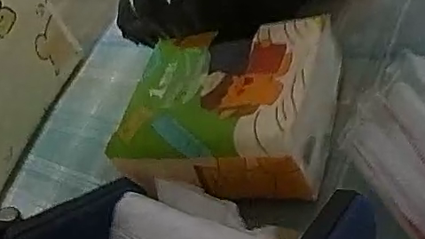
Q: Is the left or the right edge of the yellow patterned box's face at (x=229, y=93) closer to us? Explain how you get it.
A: Normal (right, down, forward): (-0.44, -0.65, -0.62)
Result: Right.
